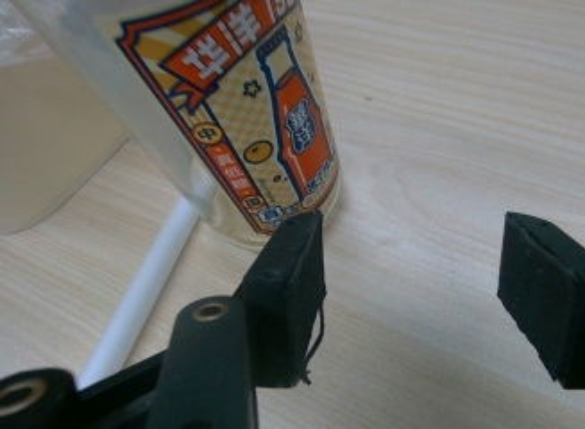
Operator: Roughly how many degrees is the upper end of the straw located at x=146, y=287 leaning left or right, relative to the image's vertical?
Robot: right by 28 deg
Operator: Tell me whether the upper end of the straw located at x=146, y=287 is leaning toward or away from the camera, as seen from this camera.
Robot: away from the camera
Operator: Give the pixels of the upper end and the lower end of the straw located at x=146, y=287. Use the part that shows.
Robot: x=191, y=200 and x=93, y=390
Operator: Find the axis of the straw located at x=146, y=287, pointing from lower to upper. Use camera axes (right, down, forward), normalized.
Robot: (0.30, -0.85, 0.43)
